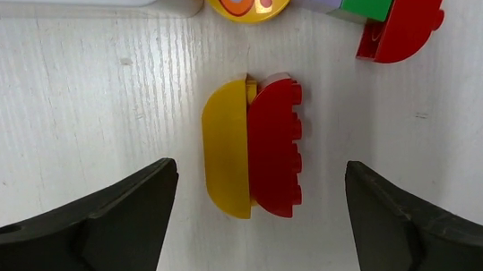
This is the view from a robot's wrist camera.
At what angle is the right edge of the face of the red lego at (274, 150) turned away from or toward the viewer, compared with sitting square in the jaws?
Away by 5°
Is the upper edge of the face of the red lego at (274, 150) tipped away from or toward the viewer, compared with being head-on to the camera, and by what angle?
Toward by 18°
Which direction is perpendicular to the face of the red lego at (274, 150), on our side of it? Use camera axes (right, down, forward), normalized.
x=0.00, y=0.27, z=-0.96
